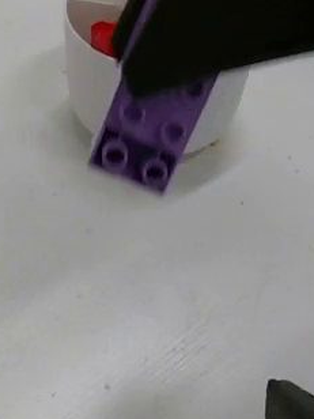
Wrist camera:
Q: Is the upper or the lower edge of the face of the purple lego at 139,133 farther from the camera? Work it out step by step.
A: Normal (right, down, forward): x=-0.02, y=0.31, z=-0.95
Result: the lower edge
